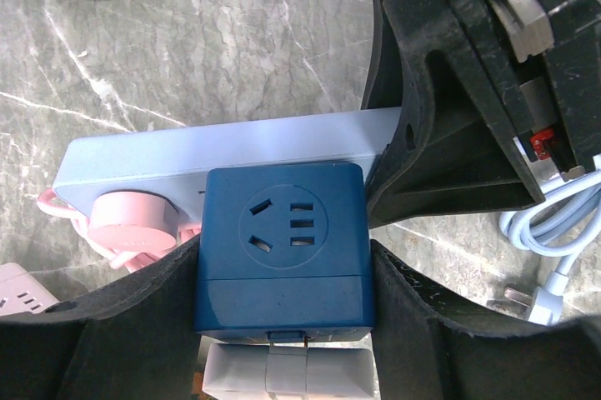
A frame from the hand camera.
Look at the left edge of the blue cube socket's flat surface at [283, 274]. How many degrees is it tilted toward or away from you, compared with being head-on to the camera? 6° away
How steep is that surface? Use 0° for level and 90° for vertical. 25°
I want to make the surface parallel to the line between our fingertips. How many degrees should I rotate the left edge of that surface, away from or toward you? turn it 3° toward me
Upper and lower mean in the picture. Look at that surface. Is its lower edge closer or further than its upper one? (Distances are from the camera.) closer
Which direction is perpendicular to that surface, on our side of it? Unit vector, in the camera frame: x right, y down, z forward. (-0.05, -0.41, -0.91)
